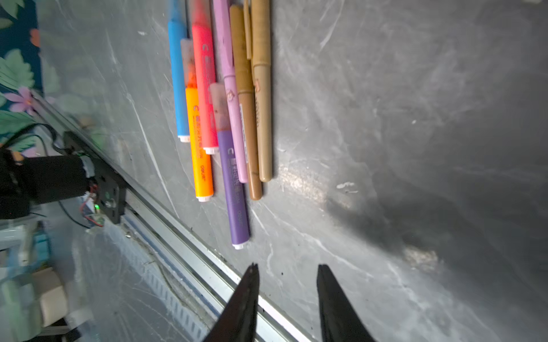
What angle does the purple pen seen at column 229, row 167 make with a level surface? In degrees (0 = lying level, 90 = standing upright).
2°
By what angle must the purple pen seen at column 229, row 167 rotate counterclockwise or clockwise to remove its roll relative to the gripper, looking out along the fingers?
turn it clockwise by 8°
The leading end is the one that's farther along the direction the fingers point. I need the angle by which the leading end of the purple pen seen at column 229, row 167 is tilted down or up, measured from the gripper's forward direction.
up by 69°
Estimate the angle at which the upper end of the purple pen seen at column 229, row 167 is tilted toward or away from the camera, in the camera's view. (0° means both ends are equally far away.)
toward by 5°
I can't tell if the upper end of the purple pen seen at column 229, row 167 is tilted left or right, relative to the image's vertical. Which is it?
left
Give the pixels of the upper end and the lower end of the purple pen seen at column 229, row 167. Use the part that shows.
column 216, row 83 and column 242, row 248
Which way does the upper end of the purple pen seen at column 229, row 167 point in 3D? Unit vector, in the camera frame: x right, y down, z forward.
x=-0.15, y=-0.98, z=-0.13
